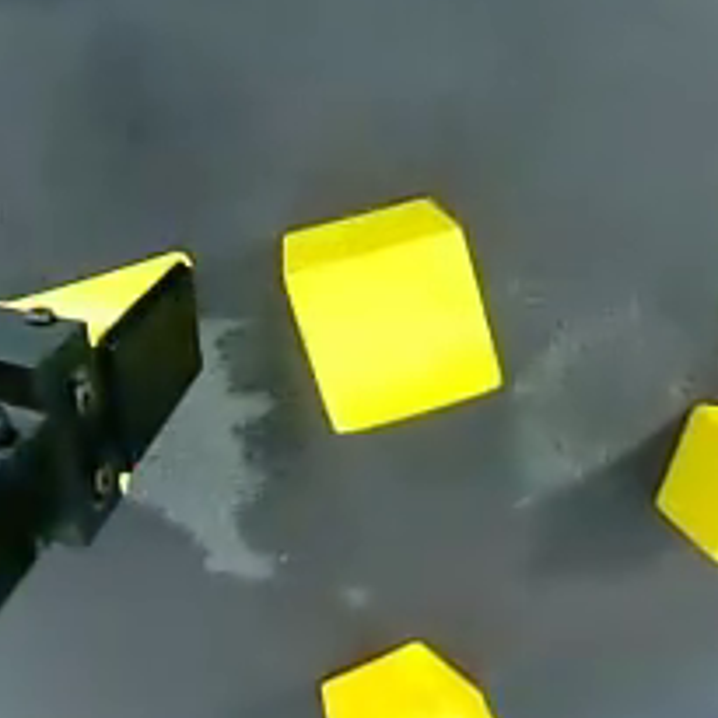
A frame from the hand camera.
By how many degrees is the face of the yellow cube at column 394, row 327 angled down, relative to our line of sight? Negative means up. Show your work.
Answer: Normal (right, down, forward): [0.09, 0.36, -0.93]
Result: 19
